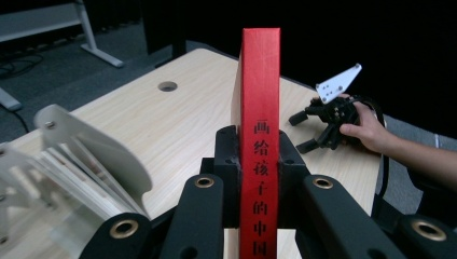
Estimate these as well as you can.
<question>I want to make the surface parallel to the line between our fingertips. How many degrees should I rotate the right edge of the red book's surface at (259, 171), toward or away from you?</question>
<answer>turn it toward me by 3°</answer>
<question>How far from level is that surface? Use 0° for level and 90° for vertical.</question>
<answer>43°</answer>
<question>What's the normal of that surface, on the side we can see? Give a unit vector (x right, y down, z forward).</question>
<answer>[0.05, -0.07, -1.00]</answer>
